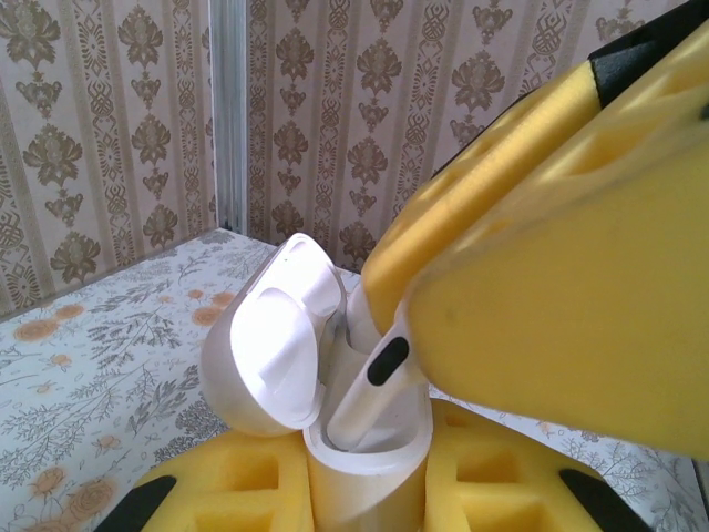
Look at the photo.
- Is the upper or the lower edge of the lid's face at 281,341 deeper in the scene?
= the upper edge
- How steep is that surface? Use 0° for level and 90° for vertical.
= 42°
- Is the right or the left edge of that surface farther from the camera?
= the right edge
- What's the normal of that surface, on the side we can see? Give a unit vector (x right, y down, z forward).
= (0.74, -0.54, -0.40)
